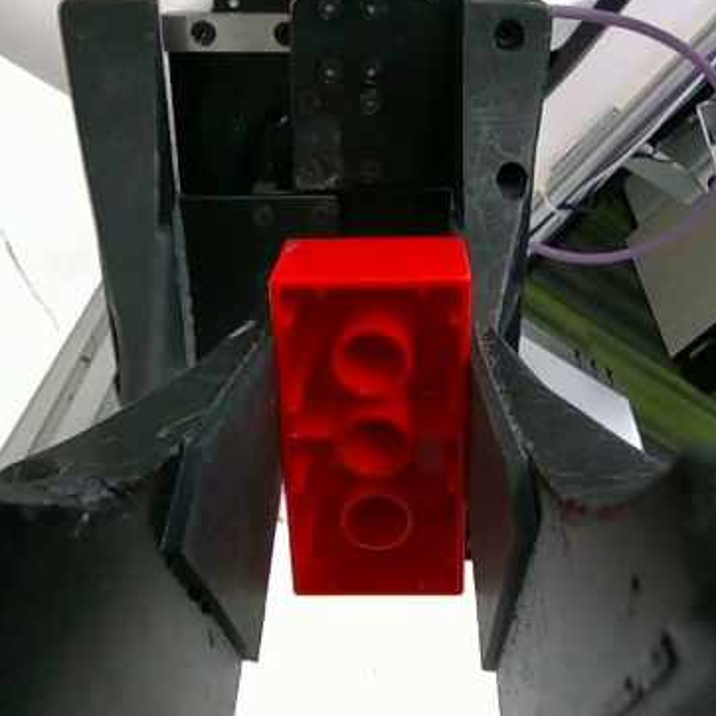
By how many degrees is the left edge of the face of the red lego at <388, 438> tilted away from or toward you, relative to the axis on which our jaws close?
toward by 2 degrees

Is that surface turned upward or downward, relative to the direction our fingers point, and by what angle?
up by 34 degrees

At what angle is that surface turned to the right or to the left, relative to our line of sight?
0 degrees

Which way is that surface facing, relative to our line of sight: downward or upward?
down

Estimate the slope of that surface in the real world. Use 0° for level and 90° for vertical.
74 degrees

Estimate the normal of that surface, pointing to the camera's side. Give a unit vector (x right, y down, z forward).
x=-0.04, y=0.42, z=-0.91

